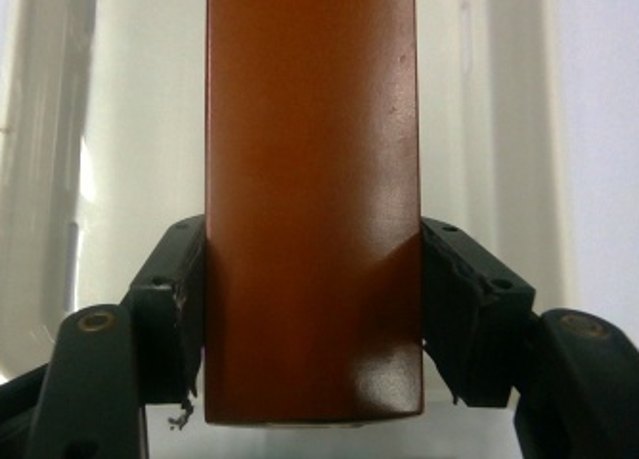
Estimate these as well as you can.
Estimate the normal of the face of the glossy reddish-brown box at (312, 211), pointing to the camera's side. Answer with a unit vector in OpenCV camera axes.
x=0.12, y=-0.07, z=-0.99
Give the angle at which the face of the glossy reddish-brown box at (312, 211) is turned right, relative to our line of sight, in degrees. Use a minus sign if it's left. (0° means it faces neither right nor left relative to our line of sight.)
6
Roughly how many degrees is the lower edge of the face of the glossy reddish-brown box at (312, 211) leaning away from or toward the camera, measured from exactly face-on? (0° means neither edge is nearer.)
7 degrees toward the camera
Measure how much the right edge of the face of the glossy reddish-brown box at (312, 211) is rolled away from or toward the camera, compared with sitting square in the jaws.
1 degree toward the camera
